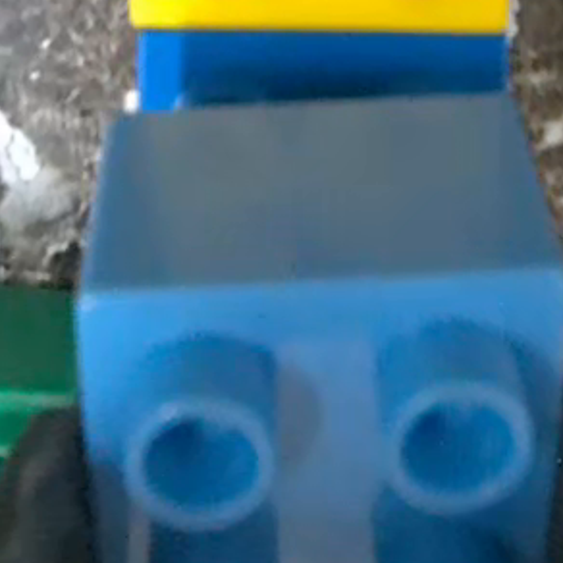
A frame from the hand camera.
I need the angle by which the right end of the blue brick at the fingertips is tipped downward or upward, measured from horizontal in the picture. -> 1 degree upward
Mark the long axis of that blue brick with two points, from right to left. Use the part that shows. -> (508, 63) and (136, 70)
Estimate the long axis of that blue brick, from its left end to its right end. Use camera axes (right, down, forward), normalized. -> (1.00, -0.01, -0.02)
